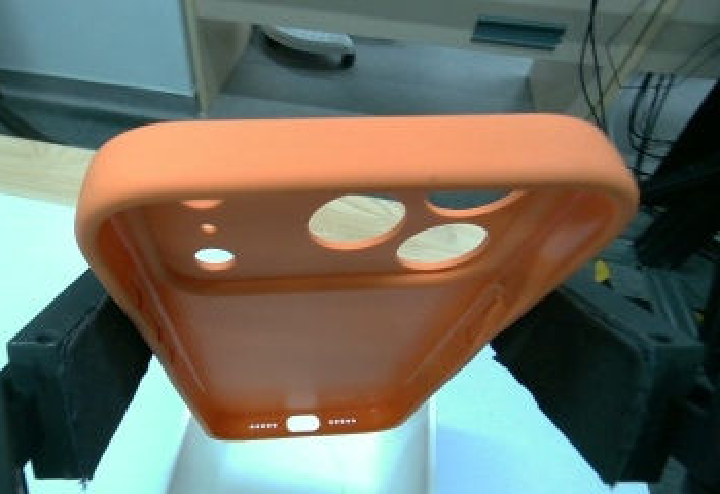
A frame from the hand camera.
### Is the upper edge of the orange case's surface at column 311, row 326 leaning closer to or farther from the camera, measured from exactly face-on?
closer

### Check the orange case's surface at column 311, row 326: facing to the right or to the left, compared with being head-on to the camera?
right

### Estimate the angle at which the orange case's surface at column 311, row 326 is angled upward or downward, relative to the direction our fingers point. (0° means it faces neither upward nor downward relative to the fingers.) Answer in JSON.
{"direction": "down", "degrees": 37}

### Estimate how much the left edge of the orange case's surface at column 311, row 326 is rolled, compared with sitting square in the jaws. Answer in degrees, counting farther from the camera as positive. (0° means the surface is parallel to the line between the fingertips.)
-3

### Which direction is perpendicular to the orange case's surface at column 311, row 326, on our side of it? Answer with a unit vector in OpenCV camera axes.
(0.14, 0.81, -0.56)

